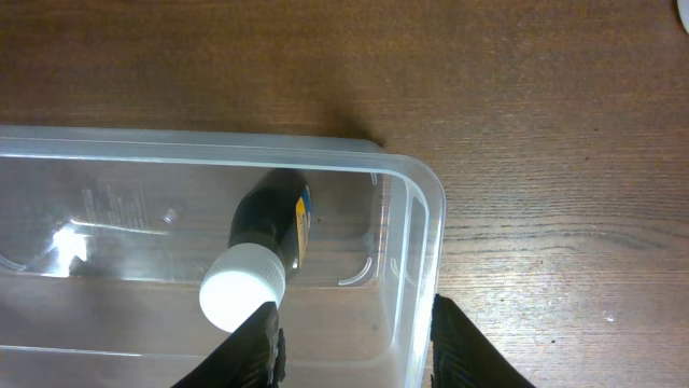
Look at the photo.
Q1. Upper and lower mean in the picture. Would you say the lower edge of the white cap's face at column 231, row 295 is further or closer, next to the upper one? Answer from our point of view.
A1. Further

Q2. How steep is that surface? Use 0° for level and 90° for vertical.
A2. 4 degrees

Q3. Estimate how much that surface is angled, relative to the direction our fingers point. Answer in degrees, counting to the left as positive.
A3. 1

